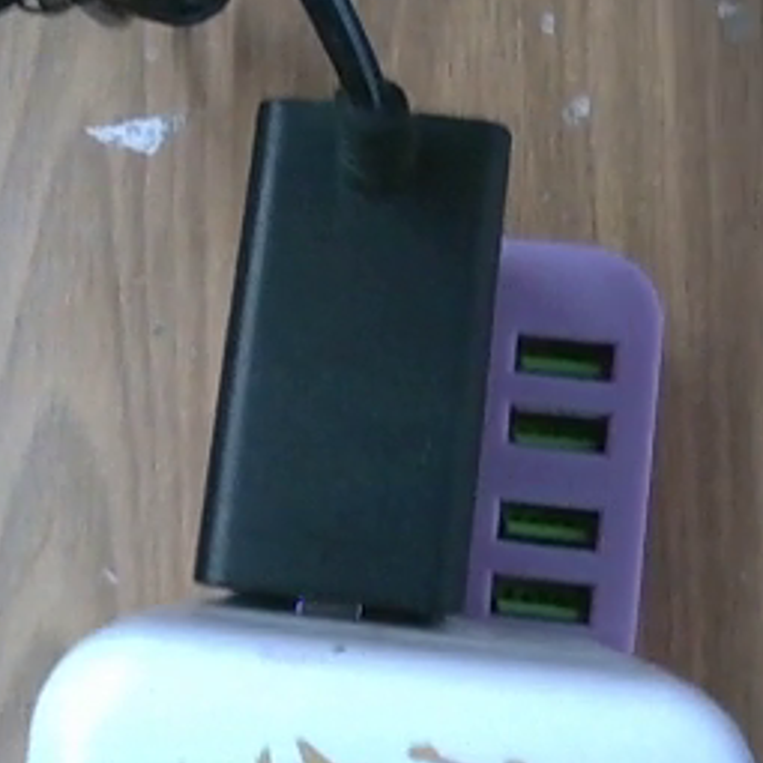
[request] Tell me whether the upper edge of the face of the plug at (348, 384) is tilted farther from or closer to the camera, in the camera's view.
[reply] Farther
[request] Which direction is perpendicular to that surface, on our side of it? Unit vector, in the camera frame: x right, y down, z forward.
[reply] x=0.02, y=-0.20, z=-0.98
